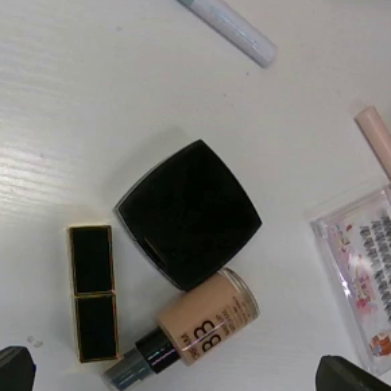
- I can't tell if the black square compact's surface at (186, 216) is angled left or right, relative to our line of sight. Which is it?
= right
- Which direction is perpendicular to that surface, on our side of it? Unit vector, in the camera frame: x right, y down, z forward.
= x=0.29, y=-0.04, z=-0.96
